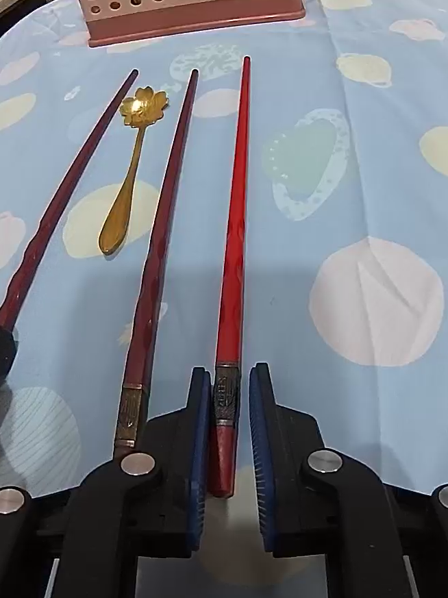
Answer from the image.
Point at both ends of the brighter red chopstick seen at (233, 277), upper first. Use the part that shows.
(246, 57) and (220, 497)
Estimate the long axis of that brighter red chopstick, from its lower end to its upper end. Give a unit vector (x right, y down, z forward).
(0.06, -0.84, 0.53)
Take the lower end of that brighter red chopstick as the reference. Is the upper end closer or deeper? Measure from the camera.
Deeper
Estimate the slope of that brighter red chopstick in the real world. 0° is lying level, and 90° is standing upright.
0°
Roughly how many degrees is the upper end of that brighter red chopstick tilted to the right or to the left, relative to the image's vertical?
Right by 4°
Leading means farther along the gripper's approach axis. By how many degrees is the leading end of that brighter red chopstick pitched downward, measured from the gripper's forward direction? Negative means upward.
-40
